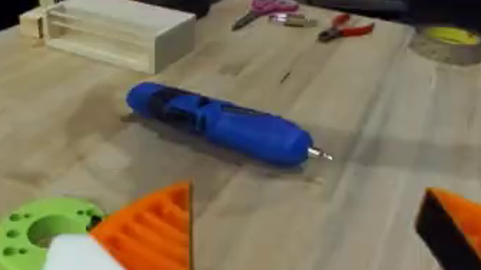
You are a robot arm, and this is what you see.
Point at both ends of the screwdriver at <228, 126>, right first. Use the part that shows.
<331, 159> and <128, 93>
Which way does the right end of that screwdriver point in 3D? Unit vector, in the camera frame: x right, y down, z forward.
x=0.88, y=0.30, z=-0.37
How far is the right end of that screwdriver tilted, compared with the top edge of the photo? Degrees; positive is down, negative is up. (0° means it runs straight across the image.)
18
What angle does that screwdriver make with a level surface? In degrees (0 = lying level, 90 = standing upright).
1 degree
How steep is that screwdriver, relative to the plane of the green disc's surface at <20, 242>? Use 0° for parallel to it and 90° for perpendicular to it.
2 degrees
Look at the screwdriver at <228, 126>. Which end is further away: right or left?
Left
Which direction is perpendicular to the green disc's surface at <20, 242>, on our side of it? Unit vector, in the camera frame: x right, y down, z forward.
x=0.11, y=-0.86, z=-0.50
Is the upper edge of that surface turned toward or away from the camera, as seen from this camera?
Away
